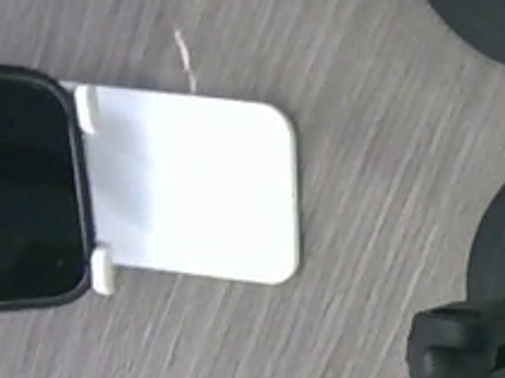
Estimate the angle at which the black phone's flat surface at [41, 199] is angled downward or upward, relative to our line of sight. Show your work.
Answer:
Normal (right, down, forward): (0.40, 0.12, -0.91)
Result: 8° downward.
